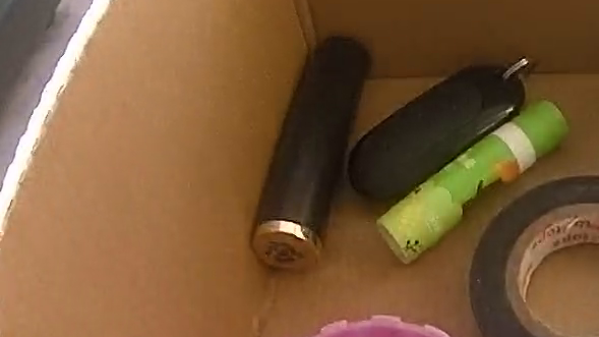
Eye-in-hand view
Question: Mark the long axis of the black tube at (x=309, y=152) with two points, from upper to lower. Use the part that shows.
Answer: (x=347, y=36) and (x=279, y=271)

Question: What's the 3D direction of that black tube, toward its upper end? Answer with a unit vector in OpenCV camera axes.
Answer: [0.23, -0.79, 0.57]

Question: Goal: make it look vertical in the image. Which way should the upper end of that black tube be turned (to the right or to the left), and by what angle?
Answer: turn it 16 degrees to the left

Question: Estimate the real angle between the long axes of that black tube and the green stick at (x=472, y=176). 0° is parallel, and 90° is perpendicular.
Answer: 44 degrees

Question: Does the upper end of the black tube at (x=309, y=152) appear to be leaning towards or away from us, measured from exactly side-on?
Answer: away from us

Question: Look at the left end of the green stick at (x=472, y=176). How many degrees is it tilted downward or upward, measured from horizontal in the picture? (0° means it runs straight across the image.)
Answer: 39 degrees downward

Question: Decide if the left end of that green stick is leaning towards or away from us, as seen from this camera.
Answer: towards us

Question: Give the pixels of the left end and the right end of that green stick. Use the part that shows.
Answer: (x=388, y=246) and (x=560, y=109)

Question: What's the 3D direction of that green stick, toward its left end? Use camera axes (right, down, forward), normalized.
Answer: [-0.80, 0.58, -0.13]

